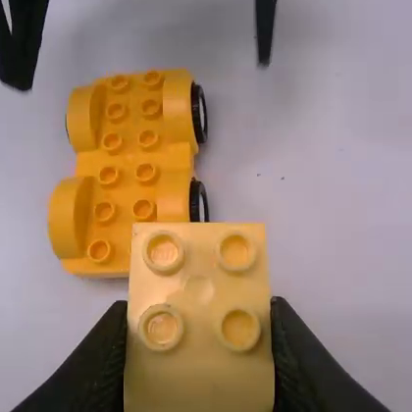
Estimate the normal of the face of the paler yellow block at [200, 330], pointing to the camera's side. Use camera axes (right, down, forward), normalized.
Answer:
[0.01, -0.23, -0.97]
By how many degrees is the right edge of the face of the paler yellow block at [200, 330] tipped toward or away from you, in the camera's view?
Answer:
0 degrees.
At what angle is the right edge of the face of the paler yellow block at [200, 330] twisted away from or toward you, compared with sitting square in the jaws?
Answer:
0 degrees.
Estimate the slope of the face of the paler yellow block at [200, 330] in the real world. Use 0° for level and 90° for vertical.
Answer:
13 degrees.
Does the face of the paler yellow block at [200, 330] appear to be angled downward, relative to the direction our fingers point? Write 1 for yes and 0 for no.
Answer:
0
